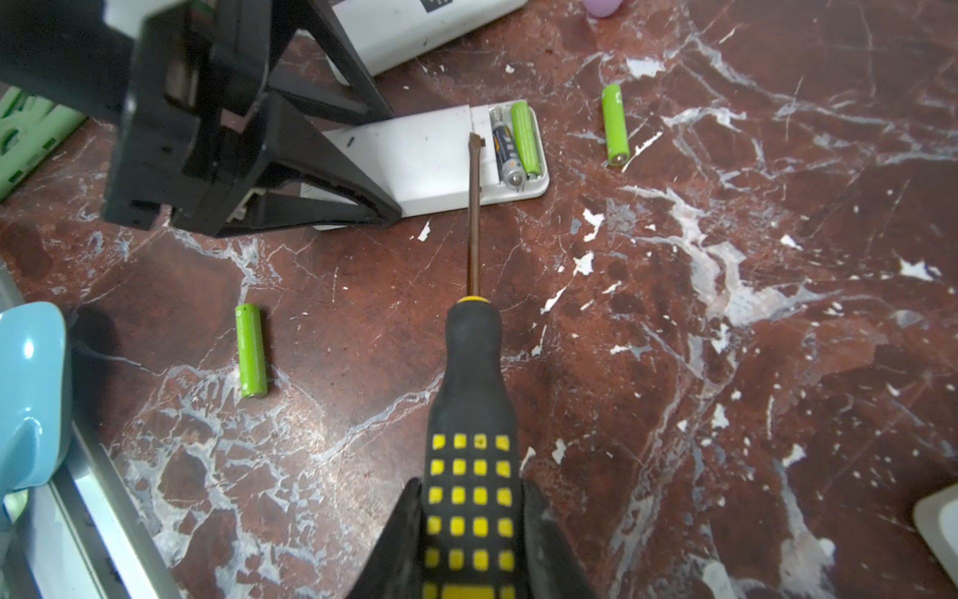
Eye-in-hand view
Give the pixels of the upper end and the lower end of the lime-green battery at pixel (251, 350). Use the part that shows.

(247, 303) and (255, 398)

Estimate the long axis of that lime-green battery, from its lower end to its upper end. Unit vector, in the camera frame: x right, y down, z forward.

[-0.30, -0.90, 0.30]

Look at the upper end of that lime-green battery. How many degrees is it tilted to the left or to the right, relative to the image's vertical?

5 degrees to the left.

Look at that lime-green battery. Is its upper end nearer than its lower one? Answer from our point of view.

No.

